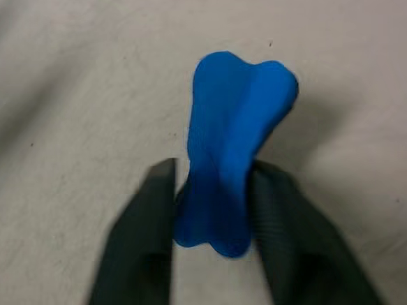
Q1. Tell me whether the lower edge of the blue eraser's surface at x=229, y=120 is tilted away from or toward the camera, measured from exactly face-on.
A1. Toward

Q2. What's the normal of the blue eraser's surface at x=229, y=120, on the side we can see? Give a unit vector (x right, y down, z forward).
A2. [-0.16, -0.08, -0.98]

